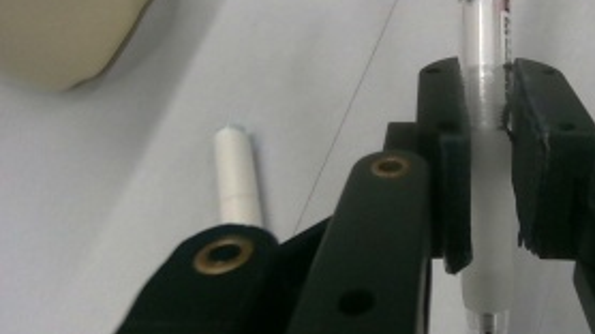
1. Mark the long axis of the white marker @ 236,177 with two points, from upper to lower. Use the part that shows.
230,125 and 243,229
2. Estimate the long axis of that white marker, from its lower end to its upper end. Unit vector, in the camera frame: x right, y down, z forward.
[-0.15, -0.95, 0.28]
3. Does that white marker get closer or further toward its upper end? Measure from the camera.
Further
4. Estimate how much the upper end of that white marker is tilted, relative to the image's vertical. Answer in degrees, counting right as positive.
-7
